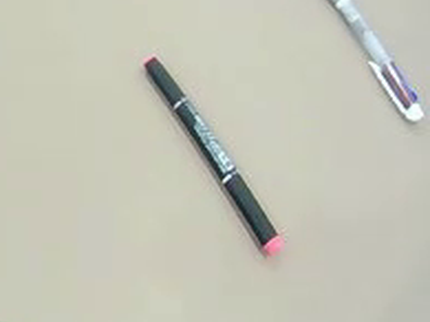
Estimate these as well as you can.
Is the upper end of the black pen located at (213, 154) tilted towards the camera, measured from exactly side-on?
No.
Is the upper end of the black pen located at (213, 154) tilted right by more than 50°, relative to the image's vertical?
No.
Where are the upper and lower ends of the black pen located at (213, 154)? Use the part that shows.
(147, 59) and (275, 251)
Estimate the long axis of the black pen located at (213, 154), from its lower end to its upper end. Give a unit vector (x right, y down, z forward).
x=-0.56, y=-0.79, z=0.24
